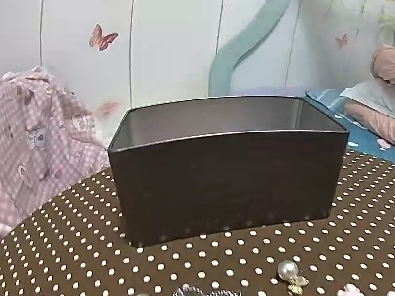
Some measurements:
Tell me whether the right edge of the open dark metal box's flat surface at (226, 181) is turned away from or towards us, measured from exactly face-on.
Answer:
Away.
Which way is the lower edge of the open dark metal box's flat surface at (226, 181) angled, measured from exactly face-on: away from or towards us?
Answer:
Away.
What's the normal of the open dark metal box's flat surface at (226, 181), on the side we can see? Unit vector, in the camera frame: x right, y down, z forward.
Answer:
x=0.09, y=0.39, z=-0.92
